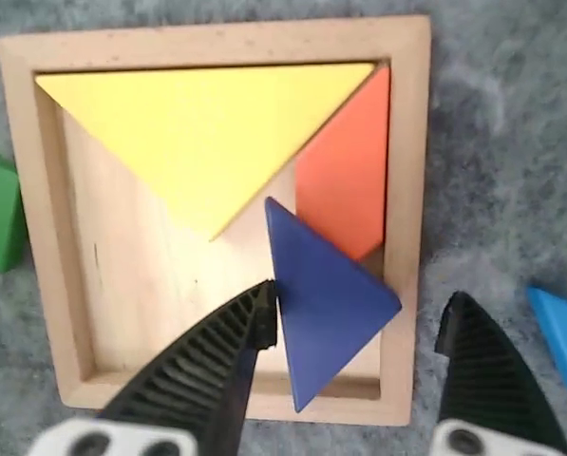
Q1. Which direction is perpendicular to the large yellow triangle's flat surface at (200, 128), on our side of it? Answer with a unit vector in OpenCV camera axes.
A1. x=-0.19, y=0.23, z=-0.95

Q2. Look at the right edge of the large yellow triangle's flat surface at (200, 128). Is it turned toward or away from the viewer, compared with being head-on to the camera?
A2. toward

